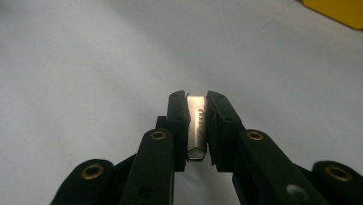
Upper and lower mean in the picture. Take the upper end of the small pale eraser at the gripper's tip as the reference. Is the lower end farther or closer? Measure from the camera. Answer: closer
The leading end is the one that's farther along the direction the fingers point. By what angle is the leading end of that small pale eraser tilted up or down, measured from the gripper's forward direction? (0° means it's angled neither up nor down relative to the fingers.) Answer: 50 deg up
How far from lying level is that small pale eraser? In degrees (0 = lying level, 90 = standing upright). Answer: 7 deg
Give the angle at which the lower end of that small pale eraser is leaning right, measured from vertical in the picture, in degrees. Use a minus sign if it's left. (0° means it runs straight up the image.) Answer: 1
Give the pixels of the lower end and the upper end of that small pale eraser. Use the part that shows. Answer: 197,160 and 196,96
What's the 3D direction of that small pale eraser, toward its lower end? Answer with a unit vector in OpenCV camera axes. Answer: x=-0.01, y=0.92, z=-0.38
